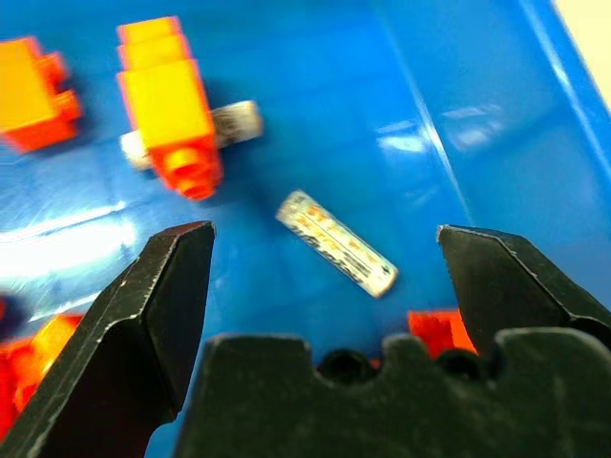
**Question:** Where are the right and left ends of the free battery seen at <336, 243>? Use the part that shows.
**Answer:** <389, 289> and <285, 198>

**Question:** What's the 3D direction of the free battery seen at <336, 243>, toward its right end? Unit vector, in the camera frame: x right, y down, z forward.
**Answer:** [0.75, 0.66, -0.02]

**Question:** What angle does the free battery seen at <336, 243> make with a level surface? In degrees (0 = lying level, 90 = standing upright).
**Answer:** 1°

